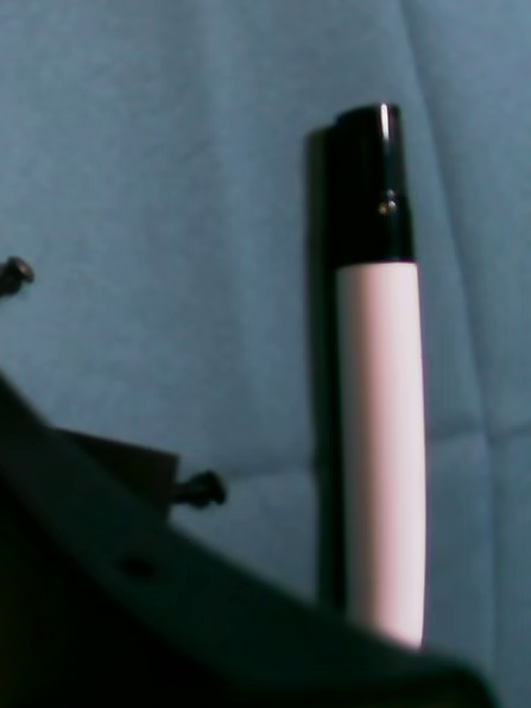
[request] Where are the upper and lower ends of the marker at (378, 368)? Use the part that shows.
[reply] (365, 106) and (388, 641)
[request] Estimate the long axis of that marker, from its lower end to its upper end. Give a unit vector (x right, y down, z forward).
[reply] x=-0.01, y=-1.00, z=0.03
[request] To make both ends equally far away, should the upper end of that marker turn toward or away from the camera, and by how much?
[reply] turn it 1° toward the camera
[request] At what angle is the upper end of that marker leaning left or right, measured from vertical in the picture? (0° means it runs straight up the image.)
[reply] 2° left
